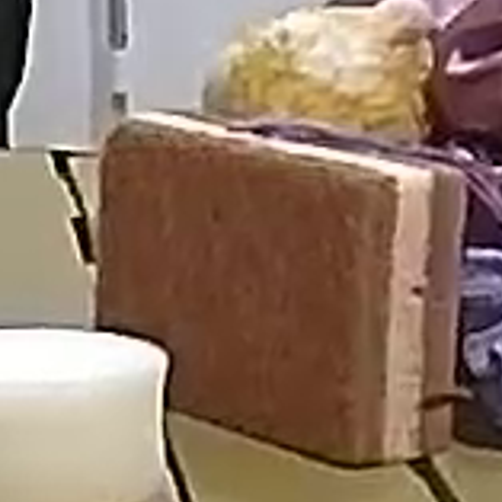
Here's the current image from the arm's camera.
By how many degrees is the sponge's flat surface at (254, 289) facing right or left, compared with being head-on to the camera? 47° left
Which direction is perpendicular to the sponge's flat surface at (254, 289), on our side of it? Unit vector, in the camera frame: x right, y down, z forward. [-0.73, 0.08, -0.68]
